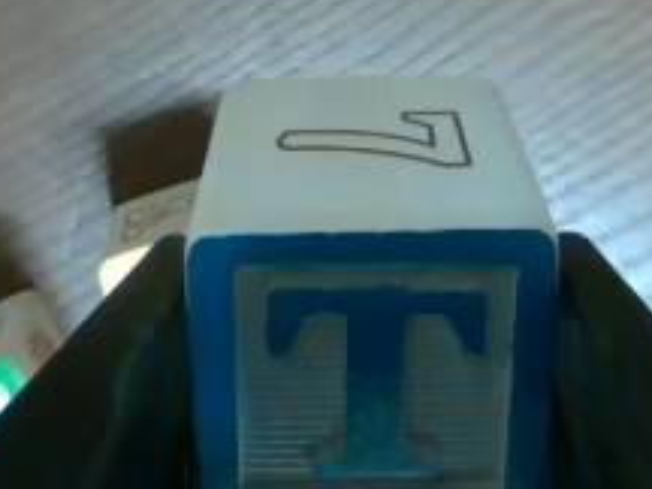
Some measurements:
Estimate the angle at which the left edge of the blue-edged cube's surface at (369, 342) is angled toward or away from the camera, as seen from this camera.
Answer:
Toward by 3°
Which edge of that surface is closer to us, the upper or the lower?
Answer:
Upper
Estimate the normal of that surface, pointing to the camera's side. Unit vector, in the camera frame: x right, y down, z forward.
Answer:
x=0.00, y=0.41, z=-0.91
